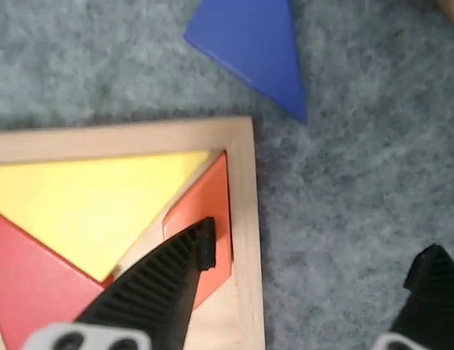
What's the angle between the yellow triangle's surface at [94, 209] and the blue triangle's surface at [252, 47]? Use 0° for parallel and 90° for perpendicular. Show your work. Normal (right, down, forward): x=-0.05, y=0.32, z=-0.94
Other normal: x=-0.04, y=0.35, z=-0.94
Result: 2°
